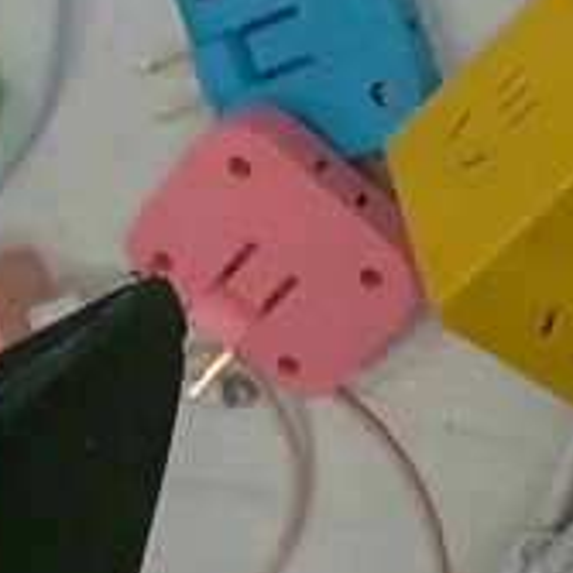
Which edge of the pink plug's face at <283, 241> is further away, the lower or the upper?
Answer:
The lower edge
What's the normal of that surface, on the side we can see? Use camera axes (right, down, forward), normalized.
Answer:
(-0.38, 0.44, -0.81)
